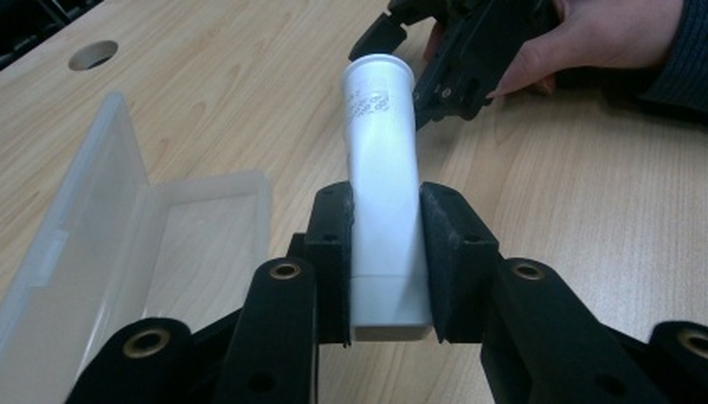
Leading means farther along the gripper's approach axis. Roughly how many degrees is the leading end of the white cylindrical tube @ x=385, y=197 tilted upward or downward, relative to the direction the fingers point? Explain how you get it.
Ends: upper x=377, y=54; lower x=393, y=339
Axis, lower to upper (right, down, forward): [-0.01, -0.90, 0.43]
Fingers: [-0.01, -0.30, 0.95]
Result: upward by 47°
